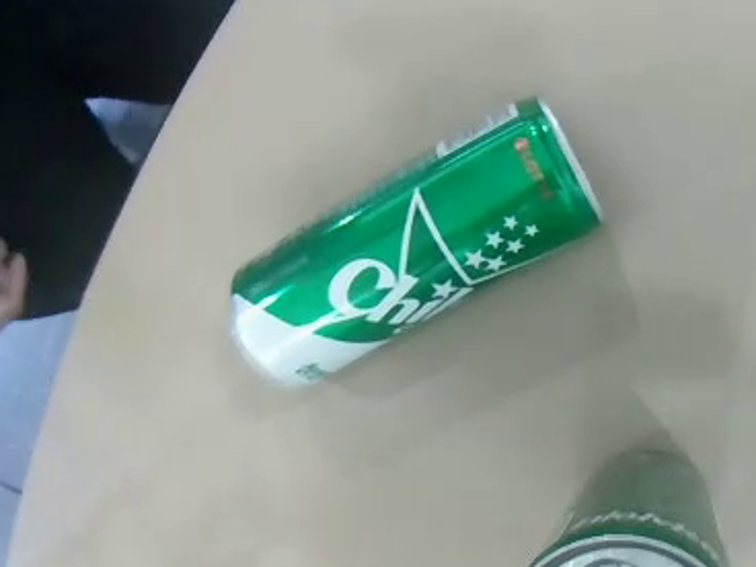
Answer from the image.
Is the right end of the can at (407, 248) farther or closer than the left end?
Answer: Closer
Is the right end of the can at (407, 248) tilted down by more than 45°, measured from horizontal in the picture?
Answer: No
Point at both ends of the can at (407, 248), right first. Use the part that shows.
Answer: (575, 153) and (244, 353)
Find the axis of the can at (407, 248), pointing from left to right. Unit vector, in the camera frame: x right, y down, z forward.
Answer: (0.82, -0.49, -0.28)
